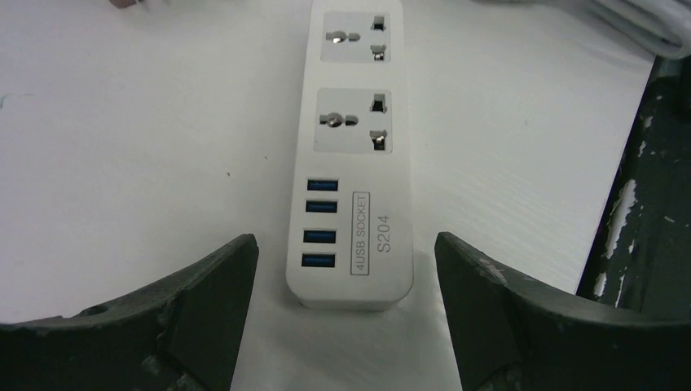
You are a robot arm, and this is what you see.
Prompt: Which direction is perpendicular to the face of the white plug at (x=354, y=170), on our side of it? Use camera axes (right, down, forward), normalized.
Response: (0.00, -0.39, -0.92)

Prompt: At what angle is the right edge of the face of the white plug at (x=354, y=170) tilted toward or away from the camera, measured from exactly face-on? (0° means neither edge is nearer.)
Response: away by 1°

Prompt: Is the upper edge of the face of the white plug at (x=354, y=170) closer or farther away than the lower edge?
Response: farther away

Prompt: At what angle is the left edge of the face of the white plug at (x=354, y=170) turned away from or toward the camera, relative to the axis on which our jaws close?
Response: toward by 1°

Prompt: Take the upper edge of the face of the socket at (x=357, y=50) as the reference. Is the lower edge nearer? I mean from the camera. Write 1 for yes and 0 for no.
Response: 1

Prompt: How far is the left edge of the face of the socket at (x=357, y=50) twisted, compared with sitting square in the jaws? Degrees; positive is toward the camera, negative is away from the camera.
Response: 1

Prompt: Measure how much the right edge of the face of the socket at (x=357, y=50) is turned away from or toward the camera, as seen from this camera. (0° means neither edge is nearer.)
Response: away by 2°

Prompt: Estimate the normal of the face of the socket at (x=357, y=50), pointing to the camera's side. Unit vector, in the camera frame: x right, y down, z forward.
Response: (0.00, -0.40, -0.92)

